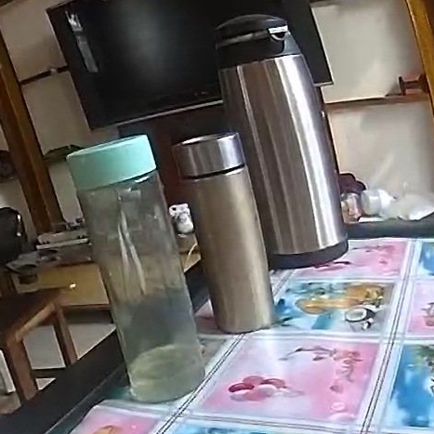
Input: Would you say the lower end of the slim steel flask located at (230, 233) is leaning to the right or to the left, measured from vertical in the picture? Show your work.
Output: Ends: lower (246, 332); upper (208, 134)
Result: to the right
